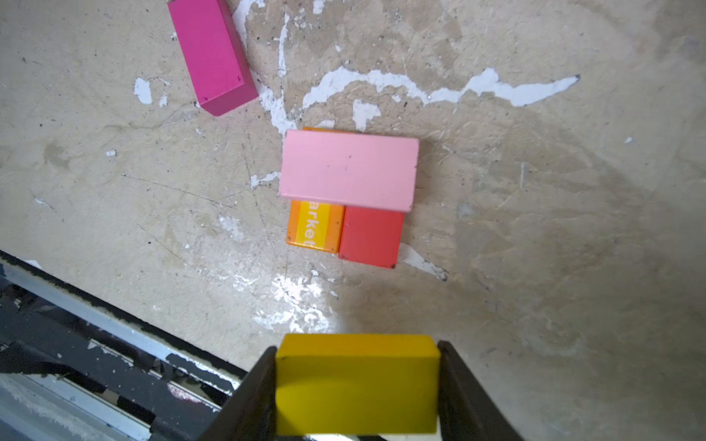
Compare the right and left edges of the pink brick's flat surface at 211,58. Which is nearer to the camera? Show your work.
Normal (right, down, forward): x=-0.13, y=0.00, z=-0.99
Result: The right edge
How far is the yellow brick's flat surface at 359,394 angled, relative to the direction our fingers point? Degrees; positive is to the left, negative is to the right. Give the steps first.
Normal (right, down, forward): x=0.06, y=0.04, z=-1.00
Fingers: x=-0.01, y=-0.45, z=0.89
Result: -3
